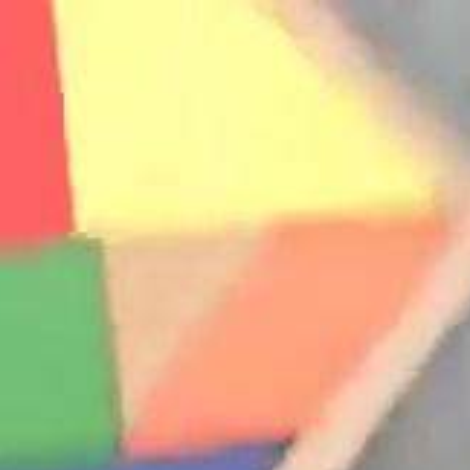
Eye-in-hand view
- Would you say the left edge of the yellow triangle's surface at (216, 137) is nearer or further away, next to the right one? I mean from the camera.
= Nearer.
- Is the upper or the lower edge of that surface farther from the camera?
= The upper edge.
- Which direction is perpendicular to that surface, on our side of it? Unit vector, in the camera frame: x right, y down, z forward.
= [0.45, -0.23, -0.86]
